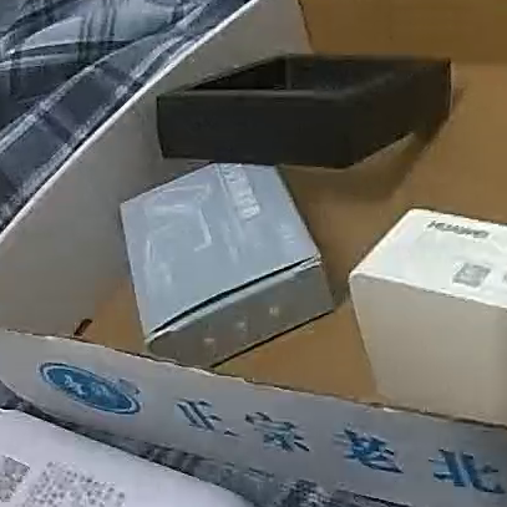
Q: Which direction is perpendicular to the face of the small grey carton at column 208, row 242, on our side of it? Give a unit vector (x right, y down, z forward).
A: (-0.32, -0.73, -0.61)
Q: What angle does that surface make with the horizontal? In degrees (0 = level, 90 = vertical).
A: 2 deg
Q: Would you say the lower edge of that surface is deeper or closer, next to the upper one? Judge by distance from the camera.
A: closer
